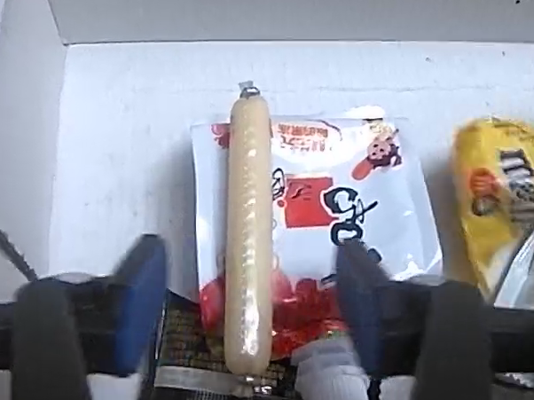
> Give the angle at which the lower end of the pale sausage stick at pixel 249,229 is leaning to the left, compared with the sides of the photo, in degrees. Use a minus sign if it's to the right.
0
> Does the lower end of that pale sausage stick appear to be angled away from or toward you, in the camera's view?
Toward me.
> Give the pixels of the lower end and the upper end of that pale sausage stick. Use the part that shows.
248,374 and 250,82
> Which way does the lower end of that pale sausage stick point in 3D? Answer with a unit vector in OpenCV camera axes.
x=0.00, y=0.95, z=-0.30
